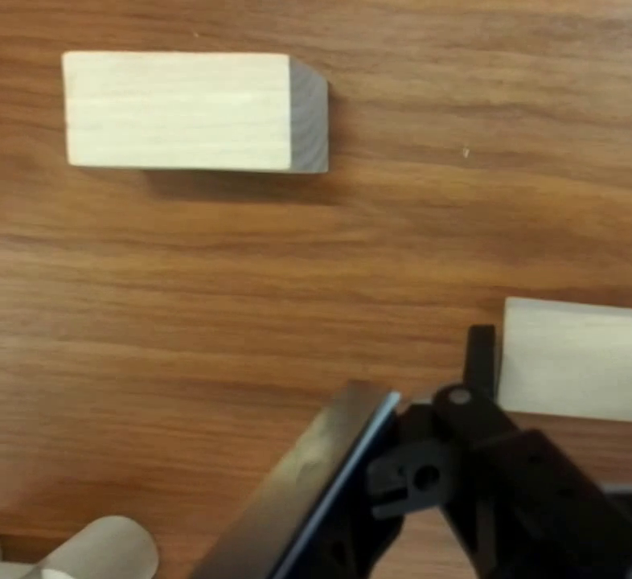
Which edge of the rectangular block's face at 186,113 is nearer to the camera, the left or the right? Right.
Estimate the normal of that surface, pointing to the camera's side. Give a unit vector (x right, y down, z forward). x=-0.34, y=0.25, z=-0.91
